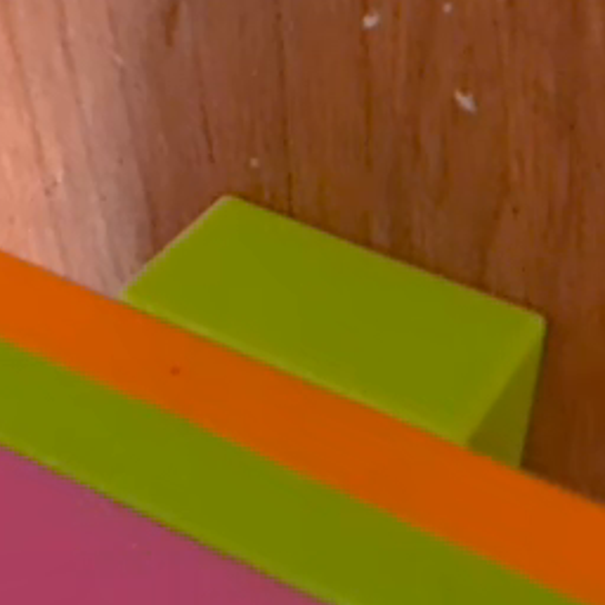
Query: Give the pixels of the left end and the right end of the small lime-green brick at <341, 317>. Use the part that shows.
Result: <144, 236> and <541, 399>
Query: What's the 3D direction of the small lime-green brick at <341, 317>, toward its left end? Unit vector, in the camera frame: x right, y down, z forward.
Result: x=-0.88, y=-0.34, z=0.34
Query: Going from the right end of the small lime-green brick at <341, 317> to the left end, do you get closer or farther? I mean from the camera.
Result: farther
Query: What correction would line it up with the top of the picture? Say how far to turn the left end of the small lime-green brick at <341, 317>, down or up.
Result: turn it 22° down
